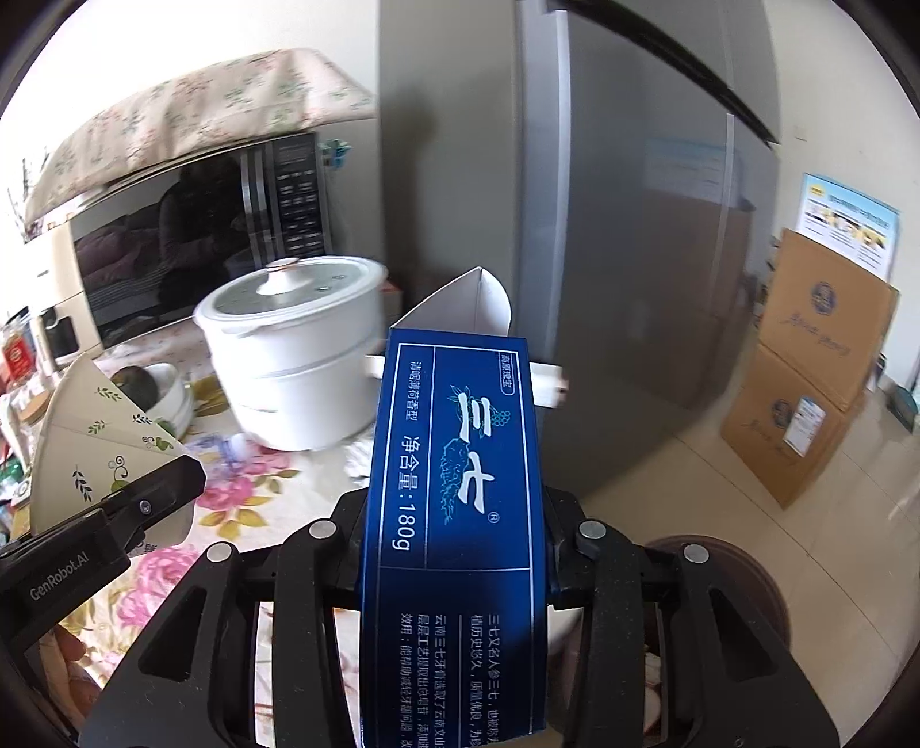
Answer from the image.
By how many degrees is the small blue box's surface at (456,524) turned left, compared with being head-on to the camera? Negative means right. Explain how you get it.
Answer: Normal (right, down, forward): (0.09, -0.53, -0.84)
Result: -5
